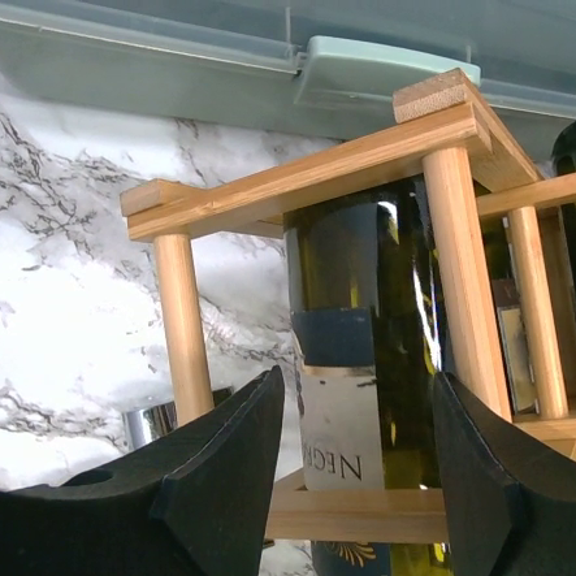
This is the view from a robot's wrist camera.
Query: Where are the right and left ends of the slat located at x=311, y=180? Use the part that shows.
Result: x=485, y=122 and x=132, y=241
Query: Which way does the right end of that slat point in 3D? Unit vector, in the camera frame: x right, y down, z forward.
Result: (0.79, -0.19, -0.58)
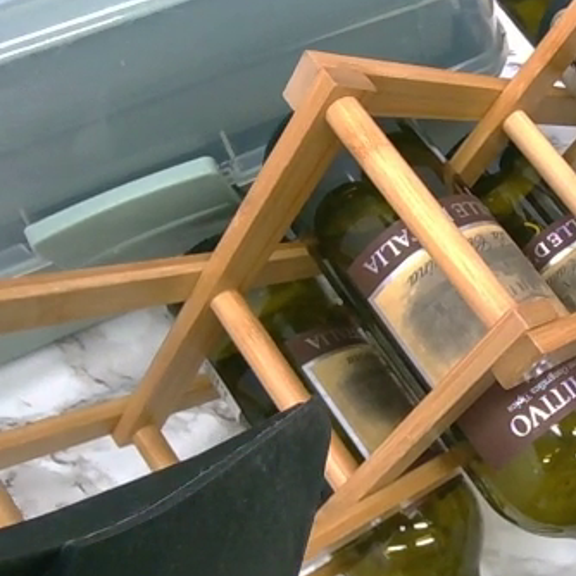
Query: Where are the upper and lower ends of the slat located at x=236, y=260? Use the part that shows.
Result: x=341, y=89 and x=125, y=444
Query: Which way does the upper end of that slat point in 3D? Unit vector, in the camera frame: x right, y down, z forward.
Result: (0.41, -0.63, -0.66)
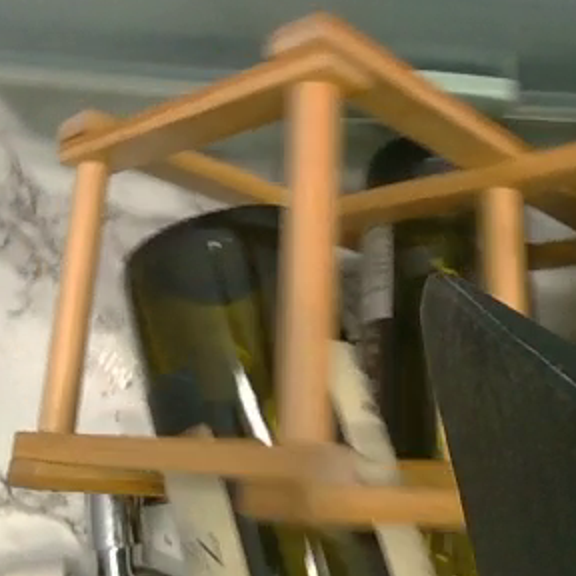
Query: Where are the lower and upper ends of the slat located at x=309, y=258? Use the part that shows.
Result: x=304, y=442 and x=314, y=81
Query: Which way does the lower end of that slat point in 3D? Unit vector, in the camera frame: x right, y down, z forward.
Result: (-0.04, 0.99, -0.15)
